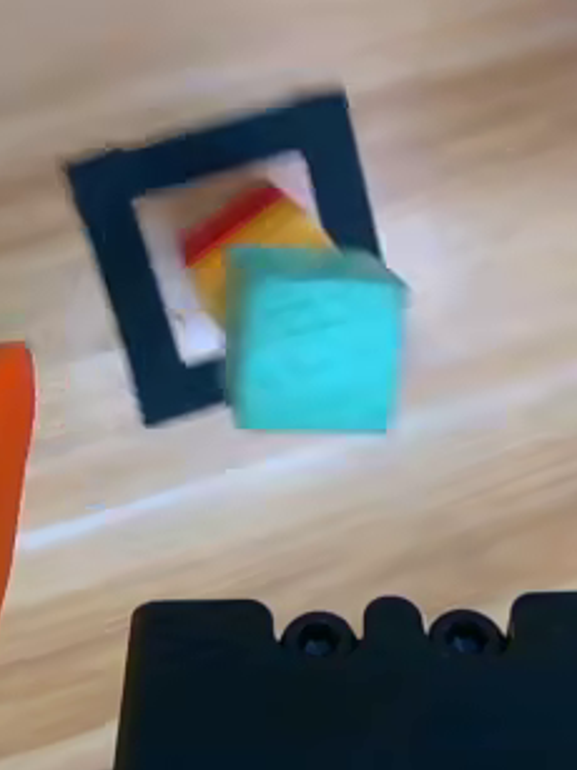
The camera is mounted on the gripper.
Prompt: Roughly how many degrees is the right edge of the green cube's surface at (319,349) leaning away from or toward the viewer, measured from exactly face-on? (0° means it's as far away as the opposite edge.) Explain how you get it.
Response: Normal (right, down, forward): (0.17, 0.32, -0.93)
Result: 12 deg away.

